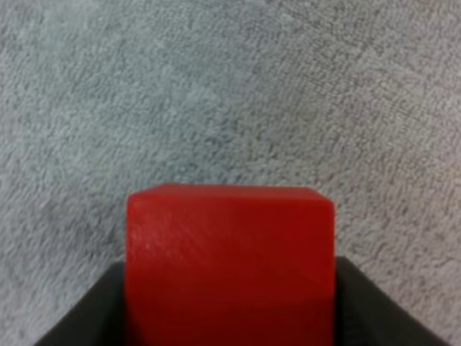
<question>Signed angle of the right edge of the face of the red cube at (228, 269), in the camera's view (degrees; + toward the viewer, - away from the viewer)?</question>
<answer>-4</answer>
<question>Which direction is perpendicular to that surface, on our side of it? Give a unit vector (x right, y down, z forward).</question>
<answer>x=0.07, y=0.06, z=-1.00</answer>
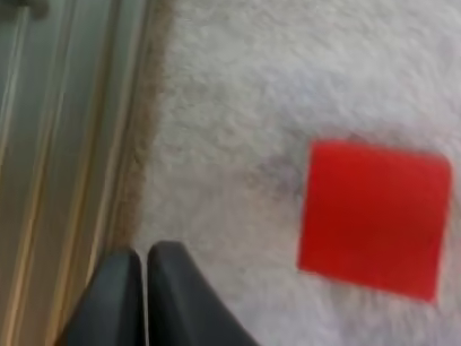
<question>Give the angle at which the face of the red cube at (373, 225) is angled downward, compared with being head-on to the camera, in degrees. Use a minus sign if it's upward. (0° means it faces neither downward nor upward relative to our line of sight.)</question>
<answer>8</answer>
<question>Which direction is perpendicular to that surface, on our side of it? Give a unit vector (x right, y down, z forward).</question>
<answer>x=-0.19, y=0.07, z=-0.98</answer>
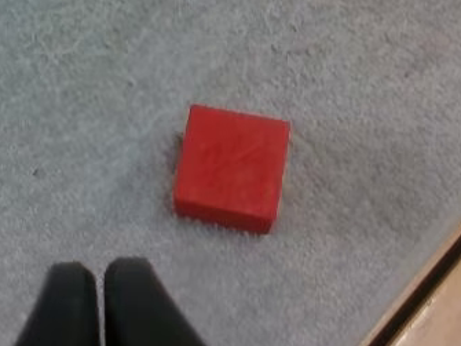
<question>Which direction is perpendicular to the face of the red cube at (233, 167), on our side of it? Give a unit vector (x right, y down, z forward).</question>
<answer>x=0.02, y=-0.18, z=-0.98</answer>
